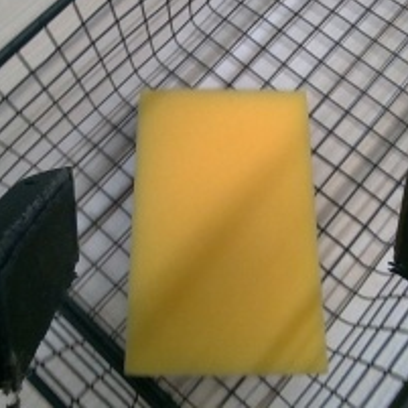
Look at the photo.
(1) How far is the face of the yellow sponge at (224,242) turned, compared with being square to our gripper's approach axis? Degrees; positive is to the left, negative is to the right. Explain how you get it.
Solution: Normal (right, down, forward): [-0.02, -0.23, -0.97]
Fingers: [-0.01, -0.38, 0.92]
Result: 2
